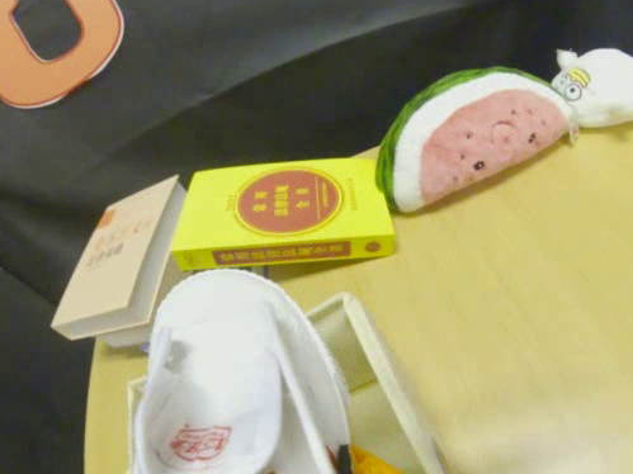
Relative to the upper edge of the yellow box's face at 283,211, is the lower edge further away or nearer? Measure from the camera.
Nearer
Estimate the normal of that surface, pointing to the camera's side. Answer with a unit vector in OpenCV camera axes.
x=-0.04, y=-0.66, z=-0.75
